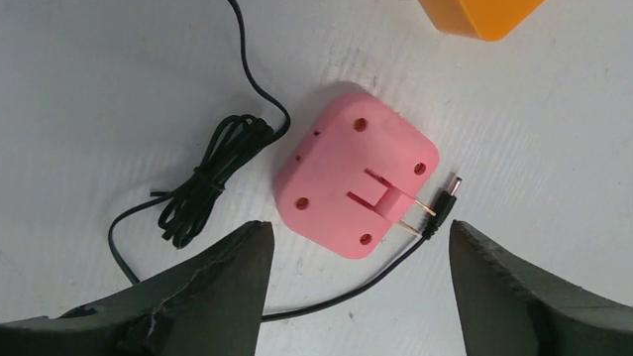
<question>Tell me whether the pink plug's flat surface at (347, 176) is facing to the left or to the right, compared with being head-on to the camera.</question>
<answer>Right.</answer>
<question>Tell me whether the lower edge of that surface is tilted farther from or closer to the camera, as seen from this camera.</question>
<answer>Farther.</answer>
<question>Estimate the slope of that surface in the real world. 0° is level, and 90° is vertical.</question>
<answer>3°.</answer>
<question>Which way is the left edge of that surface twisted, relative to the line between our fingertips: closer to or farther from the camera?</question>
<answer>Closer.</answer>
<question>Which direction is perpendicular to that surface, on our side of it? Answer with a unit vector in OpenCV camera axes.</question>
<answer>x=0.19, y=0.37, z=-0.91</answer>
